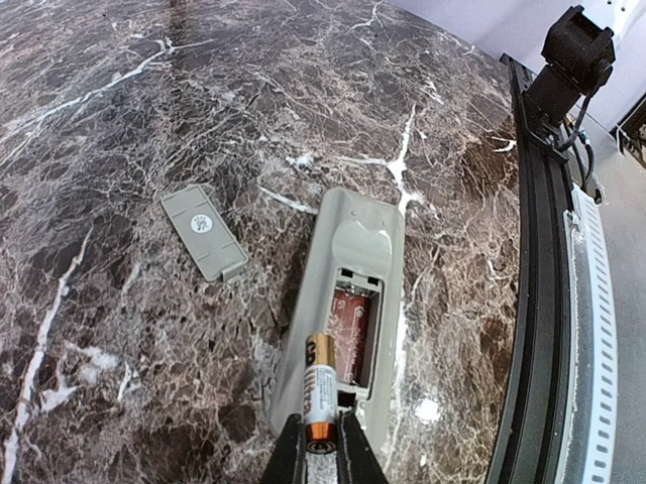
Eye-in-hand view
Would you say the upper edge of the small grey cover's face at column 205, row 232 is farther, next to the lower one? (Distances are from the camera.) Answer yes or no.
Yes

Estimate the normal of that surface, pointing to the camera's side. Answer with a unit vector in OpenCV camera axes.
x=0.30, y=-0.52, z=-0.80

